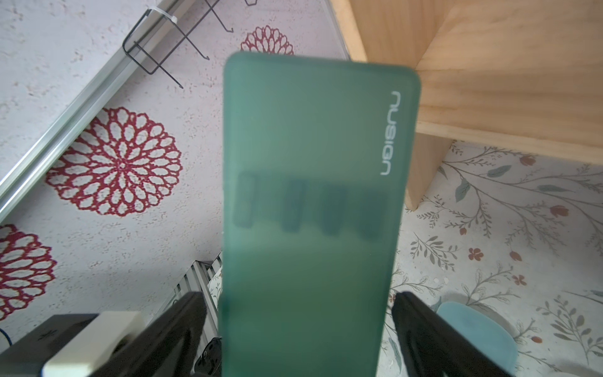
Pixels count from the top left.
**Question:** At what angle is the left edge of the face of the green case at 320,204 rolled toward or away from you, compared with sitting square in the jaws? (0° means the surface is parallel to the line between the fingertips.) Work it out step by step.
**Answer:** Normal (right, down, forward): (0.04, 0.21, -0.98)
Line between the fingertips: (1.00, 0.01, 0.01)
Result: toward me by 2 degrees

